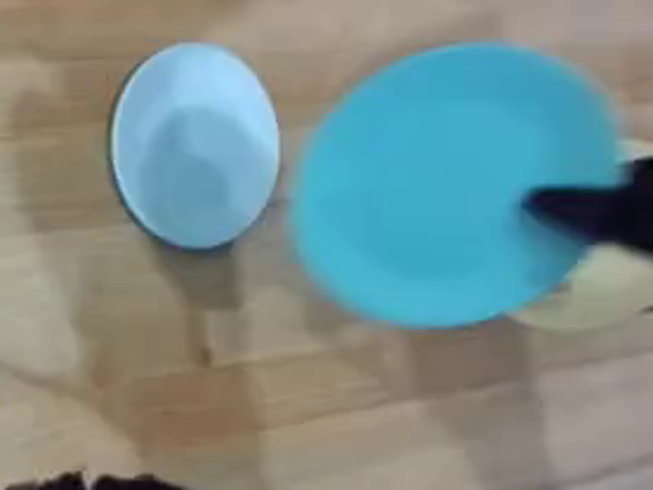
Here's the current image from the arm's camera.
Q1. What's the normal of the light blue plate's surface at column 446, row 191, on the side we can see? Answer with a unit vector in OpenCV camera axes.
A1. x=0.05, y=0.15, z=-0.99

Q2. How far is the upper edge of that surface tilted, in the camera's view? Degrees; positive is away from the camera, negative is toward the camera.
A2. -6

